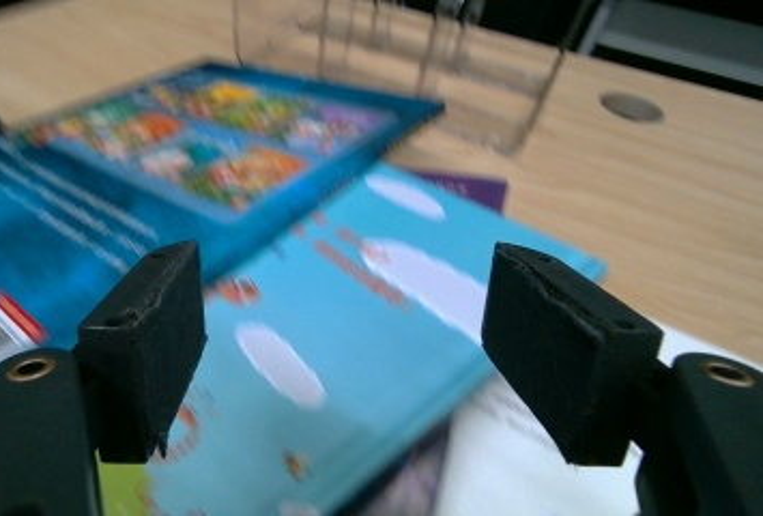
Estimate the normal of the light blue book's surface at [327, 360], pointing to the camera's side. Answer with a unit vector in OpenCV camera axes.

[-0.03, -0.75, -0.66]

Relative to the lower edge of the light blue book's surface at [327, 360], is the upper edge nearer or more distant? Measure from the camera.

more distant

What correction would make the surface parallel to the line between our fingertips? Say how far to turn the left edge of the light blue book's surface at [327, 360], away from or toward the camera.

turn it 8 degrees toward the camera

